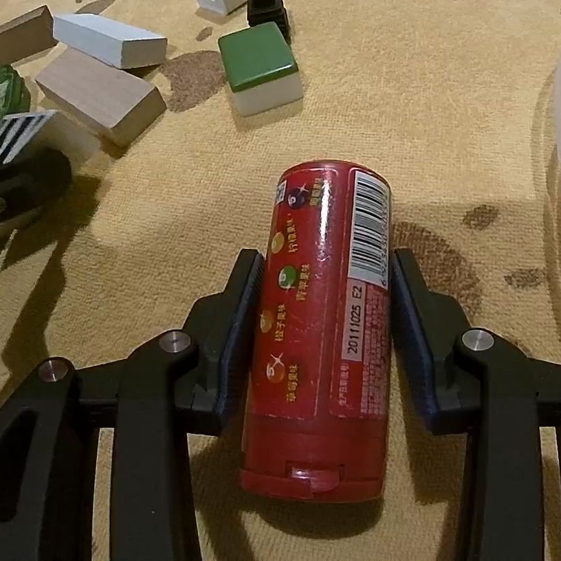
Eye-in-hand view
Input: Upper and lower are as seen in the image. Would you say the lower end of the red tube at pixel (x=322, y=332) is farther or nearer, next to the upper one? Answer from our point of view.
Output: Nearer
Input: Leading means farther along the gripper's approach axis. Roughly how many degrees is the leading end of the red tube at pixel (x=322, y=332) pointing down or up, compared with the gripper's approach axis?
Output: Up by 39°
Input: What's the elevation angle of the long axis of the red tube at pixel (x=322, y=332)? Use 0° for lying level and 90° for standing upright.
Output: 2°
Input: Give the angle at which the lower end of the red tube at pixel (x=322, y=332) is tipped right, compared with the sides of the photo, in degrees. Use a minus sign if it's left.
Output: -6
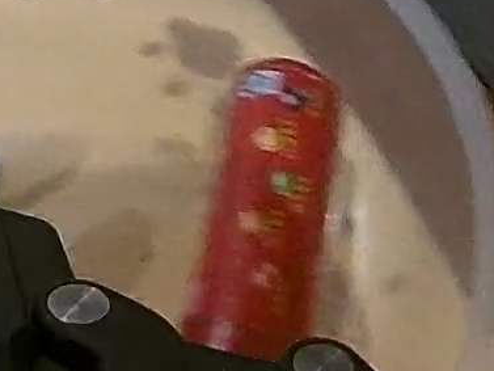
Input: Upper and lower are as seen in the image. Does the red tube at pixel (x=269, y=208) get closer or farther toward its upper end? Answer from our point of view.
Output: Farther
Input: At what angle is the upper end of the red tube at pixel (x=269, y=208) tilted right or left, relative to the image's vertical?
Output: Right by 7°
